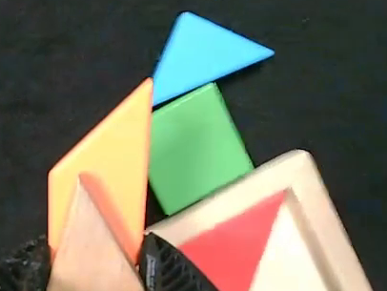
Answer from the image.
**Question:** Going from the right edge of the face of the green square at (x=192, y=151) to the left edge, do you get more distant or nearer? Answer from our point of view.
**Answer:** Nearer

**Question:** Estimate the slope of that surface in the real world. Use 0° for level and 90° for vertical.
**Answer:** 4°

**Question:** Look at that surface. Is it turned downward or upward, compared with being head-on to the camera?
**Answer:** Down

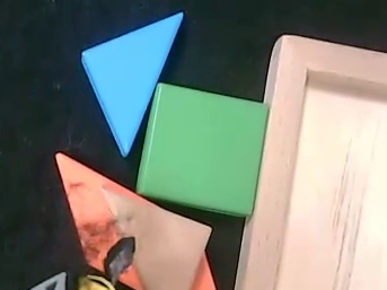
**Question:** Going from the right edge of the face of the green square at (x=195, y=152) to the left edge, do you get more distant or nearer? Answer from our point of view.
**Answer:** Nearer

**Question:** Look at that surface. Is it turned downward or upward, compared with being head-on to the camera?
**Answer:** Up

